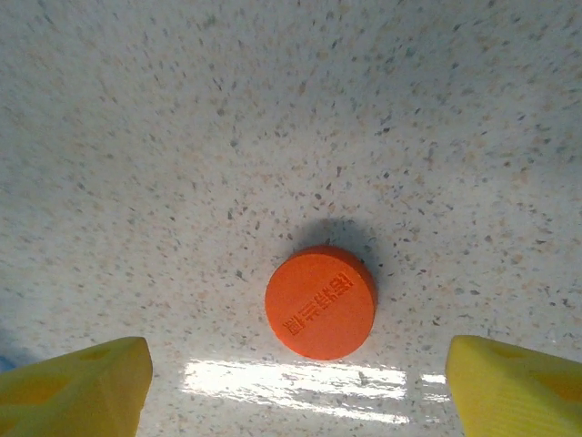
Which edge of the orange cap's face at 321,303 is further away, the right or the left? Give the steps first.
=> Normal (right, down, forward): x=-0.28, y=0.10, z=-0.95
Result: Left.
